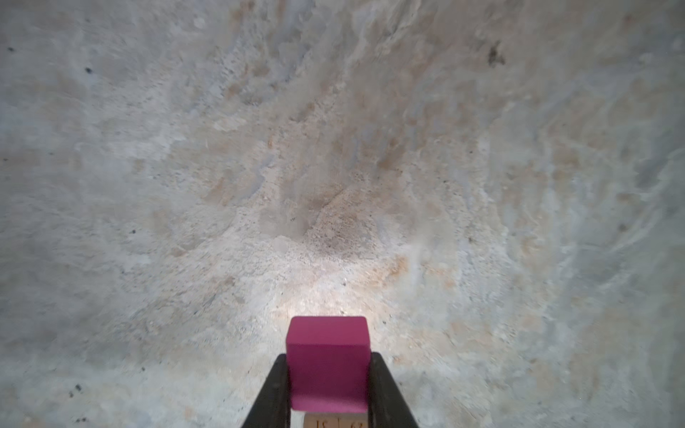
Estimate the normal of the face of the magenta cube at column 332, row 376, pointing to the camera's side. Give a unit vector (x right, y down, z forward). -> [0.03, 0.06, -1.00]
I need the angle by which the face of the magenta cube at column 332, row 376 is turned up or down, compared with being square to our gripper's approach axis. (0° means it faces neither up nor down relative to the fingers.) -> Up by 20°.
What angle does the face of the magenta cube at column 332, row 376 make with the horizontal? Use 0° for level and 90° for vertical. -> 8°.
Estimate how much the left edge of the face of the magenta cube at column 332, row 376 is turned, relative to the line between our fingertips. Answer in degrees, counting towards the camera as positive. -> -2
